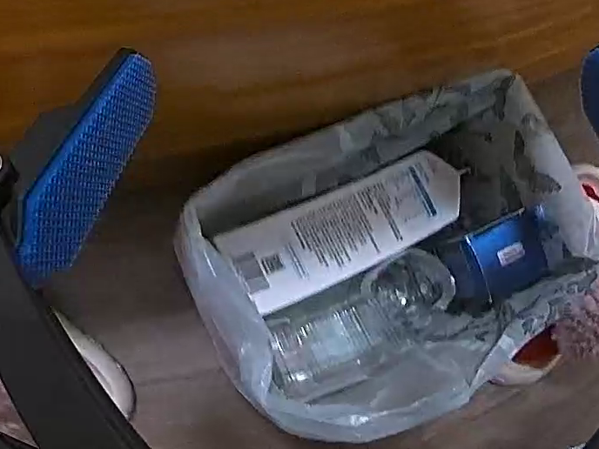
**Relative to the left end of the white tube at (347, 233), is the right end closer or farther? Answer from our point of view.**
farther

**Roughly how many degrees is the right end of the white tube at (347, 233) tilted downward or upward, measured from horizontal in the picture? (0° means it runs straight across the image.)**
26° up

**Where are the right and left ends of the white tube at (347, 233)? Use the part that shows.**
(459, 173) and (230, 283)

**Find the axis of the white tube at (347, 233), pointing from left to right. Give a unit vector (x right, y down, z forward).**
[0.87, -0.41, 0.28]

